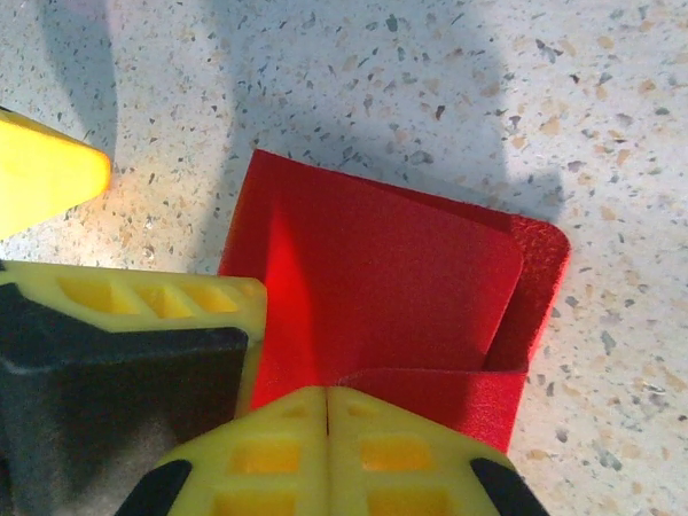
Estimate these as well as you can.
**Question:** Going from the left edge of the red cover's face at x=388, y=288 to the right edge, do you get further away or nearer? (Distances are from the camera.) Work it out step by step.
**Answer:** Normal (right, down, forward): [-0.39, -0.05, -0.92]
Result: nearer

